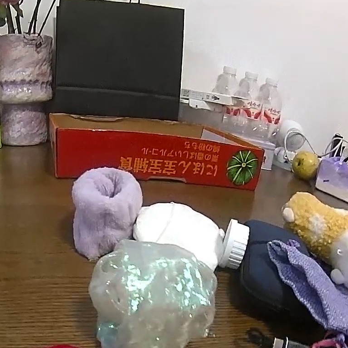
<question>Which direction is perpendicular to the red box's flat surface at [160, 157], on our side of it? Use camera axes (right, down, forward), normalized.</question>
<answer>x=0.35, y=0.31, z=-0.89</answer>
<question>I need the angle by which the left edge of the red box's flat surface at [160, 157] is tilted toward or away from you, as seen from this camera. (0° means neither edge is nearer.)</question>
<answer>Toward by 19 degrees.</answer>
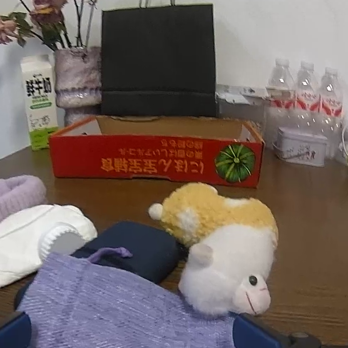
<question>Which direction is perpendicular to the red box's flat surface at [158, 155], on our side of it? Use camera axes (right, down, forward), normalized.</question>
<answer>x=-0.10, y=0.35, z=-0.93</answer>
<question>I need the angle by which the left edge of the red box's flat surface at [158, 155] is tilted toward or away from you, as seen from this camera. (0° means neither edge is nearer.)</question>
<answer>Away by 9 degrees.</answer>
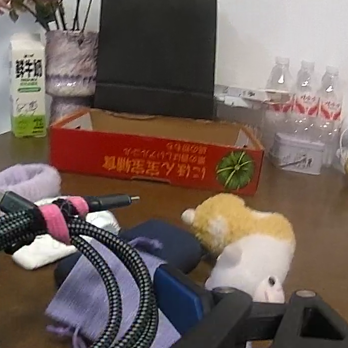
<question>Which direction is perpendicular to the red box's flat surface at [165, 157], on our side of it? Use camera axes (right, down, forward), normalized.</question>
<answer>x=-0.04, y=0.32, z=-0.95</answer>
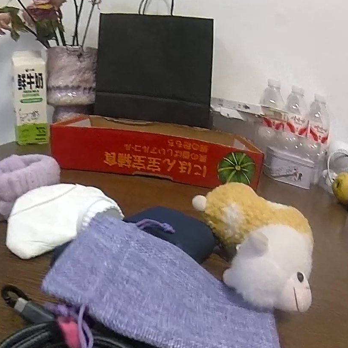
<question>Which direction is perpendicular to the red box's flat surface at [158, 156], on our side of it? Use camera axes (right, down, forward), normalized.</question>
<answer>x=-0.02, y=0.28, z=-0.96</answer>
